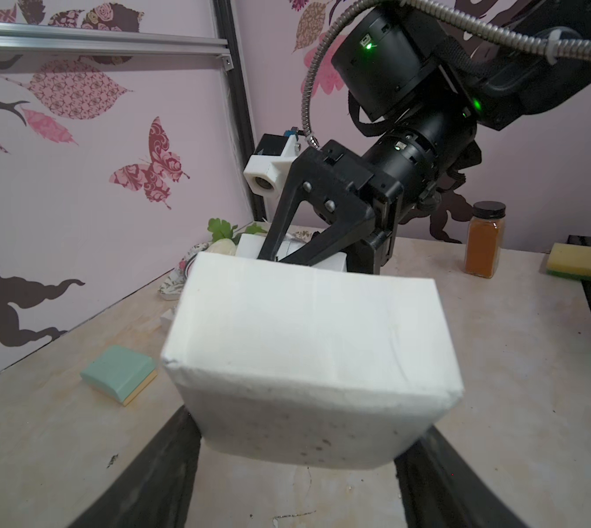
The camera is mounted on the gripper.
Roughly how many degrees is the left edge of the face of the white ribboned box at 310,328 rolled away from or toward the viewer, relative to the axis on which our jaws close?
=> Toward by 1°
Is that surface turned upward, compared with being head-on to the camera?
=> Yep
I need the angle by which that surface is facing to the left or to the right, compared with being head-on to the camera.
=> Right by 4°
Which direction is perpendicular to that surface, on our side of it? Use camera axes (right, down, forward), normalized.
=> (0.03, -0.61, -0.79)
